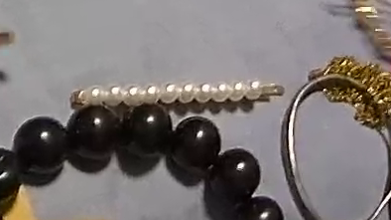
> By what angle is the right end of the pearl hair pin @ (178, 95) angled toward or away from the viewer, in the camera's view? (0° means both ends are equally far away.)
away by 22°
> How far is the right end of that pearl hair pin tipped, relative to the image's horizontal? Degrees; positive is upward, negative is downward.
2
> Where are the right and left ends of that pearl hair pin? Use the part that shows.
(284, 90) and (70, 96)
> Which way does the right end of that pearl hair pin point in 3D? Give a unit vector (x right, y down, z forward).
(0.92, -0.01, 0.39)
